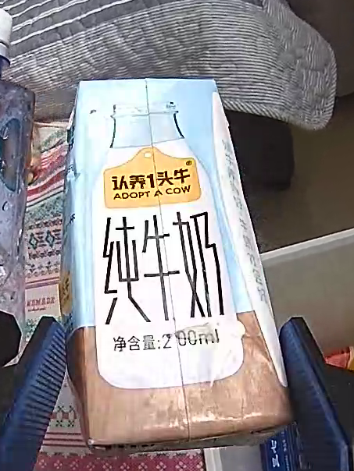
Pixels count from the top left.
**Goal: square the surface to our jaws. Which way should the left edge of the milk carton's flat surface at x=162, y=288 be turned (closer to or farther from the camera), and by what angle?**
turn it 1 deg farther from the camera

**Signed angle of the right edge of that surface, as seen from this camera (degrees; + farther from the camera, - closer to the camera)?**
0

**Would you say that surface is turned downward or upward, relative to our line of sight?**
upward

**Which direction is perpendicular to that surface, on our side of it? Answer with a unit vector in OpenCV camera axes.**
[0.02, -0.54, -0.84]

